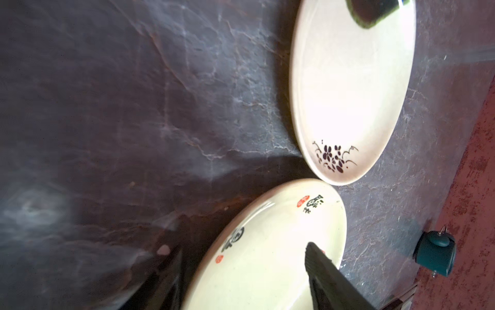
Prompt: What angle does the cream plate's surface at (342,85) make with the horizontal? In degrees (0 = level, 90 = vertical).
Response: 3 degrees

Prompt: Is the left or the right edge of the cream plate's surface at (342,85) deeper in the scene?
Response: the right edge

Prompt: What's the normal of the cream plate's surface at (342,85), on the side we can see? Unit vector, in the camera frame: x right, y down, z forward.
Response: [0.50, 0.22, -0.84]

